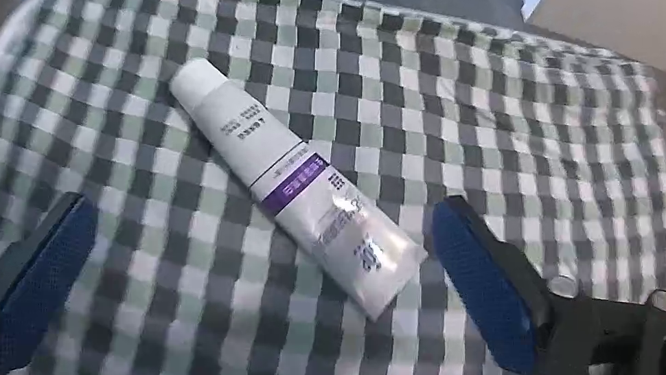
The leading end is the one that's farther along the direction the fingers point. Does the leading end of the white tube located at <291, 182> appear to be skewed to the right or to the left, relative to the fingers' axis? left
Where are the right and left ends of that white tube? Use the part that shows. <406, 290> and <179, 69>
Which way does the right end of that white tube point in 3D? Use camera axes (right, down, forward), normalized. (0.72, 0.69, 0.04)
